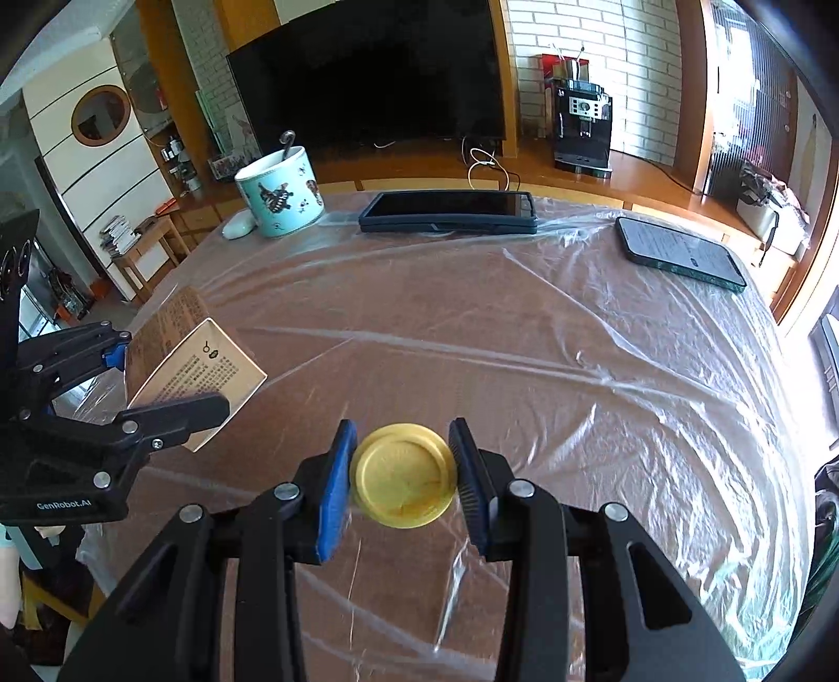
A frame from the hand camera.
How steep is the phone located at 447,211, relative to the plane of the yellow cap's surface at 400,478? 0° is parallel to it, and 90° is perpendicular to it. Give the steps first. Ends: left 358,213; right 536,216
Axis, right to left (right, down, forward): (-0.96, -0.10, 0.25)
Other normal: (-0.02, -0.27, -0.96)
Result: 11°
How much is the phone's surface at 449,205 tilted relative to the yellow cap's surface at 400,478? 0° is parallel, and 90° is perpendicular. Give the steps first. Normal (right, down, forward): (-0.13, -0.66, -0.74)
Other normal: (-0.02, -0.27, -0.96)
Result: 27°
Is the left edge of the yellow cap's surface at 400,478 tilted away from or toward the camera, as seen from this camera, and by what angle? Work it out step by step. Normal (right, down, forward): (-0.02, -0.27, -0.96)
Result: away from the camera by 5°
